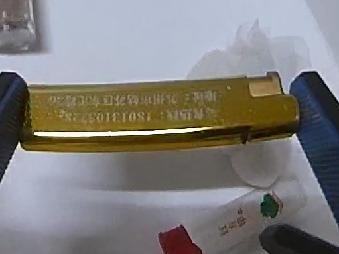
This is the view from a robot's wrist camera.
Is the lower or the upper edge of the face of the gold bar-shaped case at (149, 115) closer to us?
the lower edge

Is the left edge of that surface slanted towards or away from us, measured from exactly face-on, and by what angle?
4 deg away from us

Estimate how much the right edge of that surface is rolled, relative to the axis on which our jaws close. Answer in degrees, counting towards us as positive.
4

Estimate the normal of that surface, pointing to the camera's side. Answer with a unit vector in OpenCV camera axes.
(-0.02, -0.25, -0.97)

